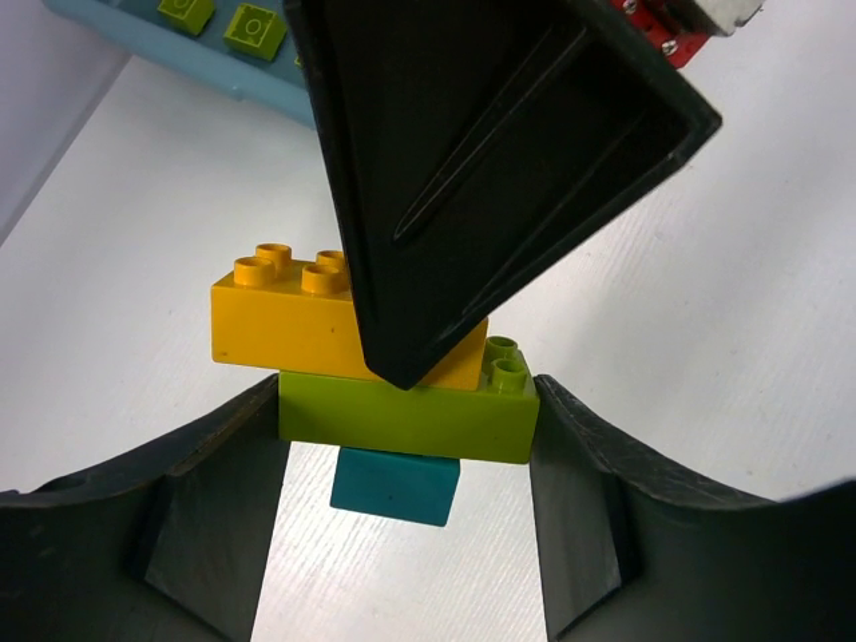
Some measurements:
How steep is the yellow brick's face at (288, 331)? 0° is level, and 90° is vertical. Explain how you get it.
Normal (right, down, forward): x=-0.03, y=0.30, z=-0.95
Up: x=-0.19, y=-0.22, z=-0.96
Result: 31 degrees.
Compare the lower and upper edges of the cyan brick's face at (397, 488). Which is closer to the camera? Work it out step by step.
Normal (right, down, forward): x=-0.02, y=0.30, z=-0.95
Result: Upper.
